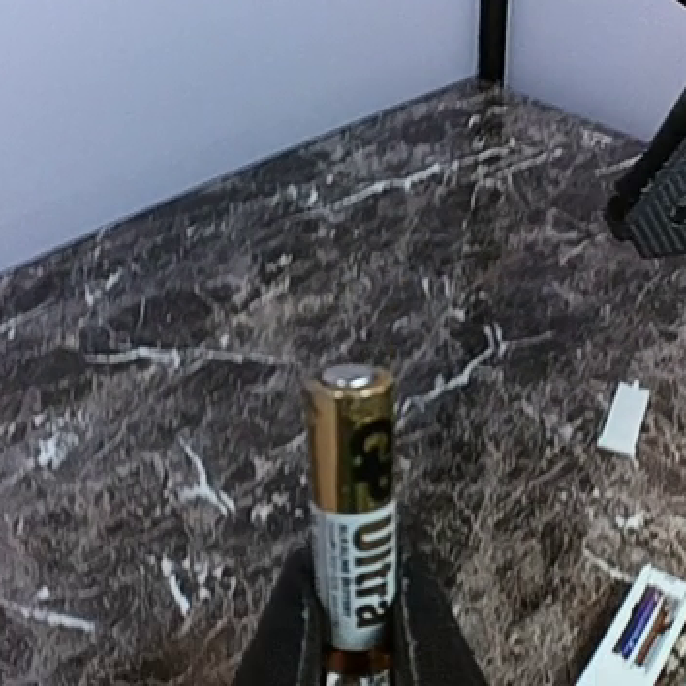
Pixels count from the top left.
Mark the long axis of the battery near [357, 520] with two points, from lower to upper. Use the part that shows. [357, 675] and [355, 365]
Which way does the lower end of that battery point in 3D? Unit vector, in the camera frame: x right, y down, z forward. [0.01, 0.94, 0.34]
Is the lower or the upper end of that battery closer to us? the upper end
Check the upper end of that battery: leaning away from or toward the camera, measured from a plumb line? away from the camera
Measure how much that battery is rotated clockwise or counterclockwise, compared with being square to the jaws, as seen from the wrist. 0 degrees
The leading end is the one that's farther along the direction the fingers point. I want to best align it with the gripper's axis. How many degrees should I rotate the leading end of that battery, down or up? turn it 76 degrees down
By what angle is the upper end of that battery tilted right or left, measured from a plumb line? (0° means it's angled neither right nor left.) 4 degrees right
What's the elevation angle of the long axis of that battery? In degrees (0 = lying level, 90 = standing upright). 66 degrees
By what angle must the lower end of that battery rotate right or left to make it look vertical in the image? 0 degrees
